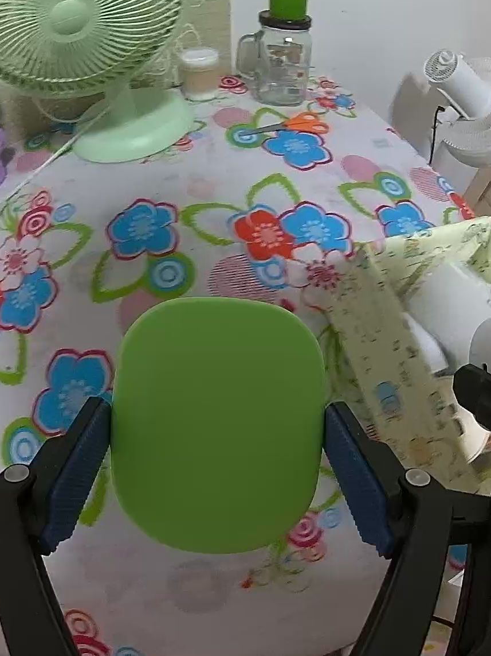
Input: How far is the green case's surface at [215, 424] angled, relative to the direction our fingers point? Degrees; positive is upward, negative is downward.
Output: 28
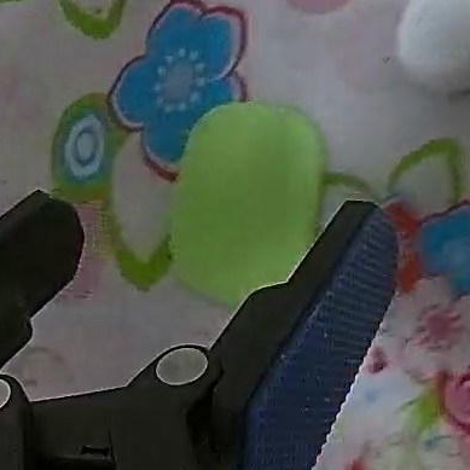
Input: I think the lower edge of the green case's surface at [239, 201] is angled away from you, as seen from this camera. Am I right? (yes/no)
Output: no
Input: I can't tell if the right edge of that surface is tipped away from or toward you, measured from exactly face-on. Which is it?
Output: toward
